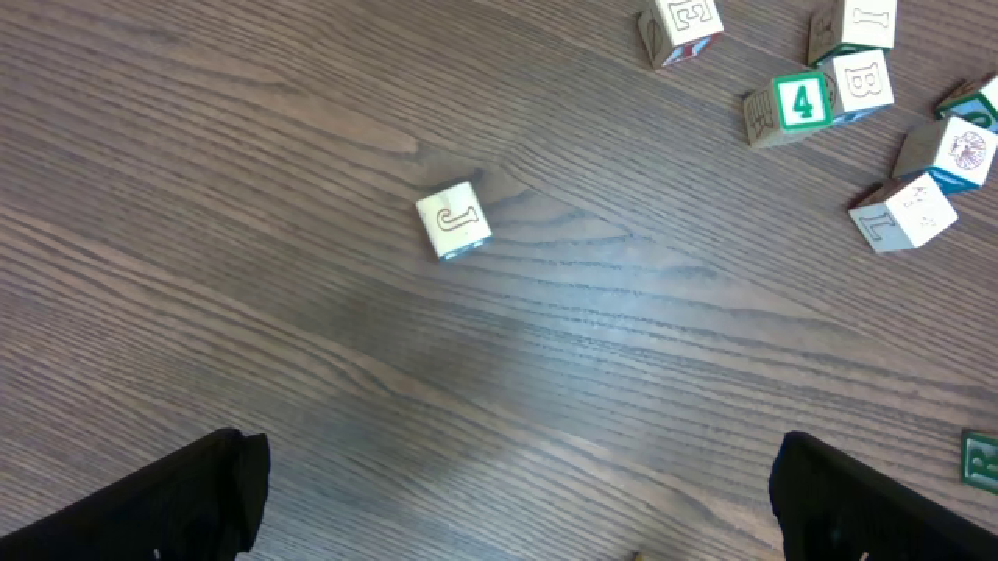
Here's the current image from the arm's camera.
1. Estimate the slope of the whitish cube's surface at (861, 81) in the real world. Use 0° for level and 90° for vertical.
2 deg.
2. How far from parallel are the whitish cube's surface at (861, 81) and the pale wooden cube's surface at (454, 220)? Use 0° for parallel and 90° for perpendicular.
2 deg.
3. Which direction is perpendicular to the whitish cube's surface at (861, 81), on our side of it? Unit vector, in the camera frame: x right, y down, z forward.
x=0.04, y=-0.03, z=-1.00
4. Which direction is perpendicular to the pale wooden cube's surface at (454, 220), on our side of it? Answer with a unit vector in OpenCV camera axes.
x=0.02, y=-0.06, z=-1.00
